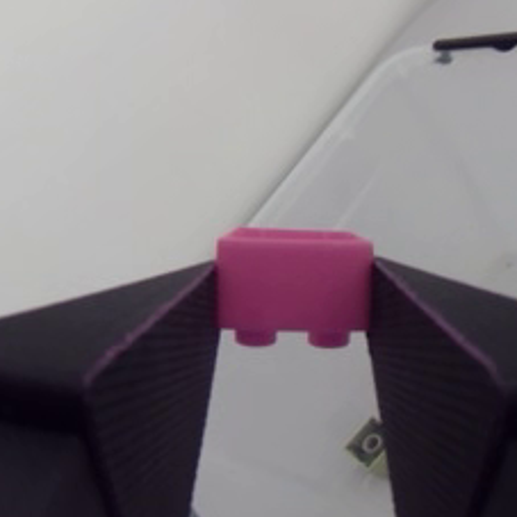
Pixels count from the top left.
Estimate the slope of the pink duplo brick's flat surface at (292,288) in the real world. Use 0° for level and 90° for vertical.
61°.
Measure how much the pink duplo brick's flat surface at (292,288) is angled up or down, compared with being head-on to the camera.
Down by 11°.
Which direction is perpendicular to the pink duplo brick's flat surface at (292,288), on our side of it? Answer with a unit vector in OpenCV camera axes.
(-0.06, 0.13, -0.99)
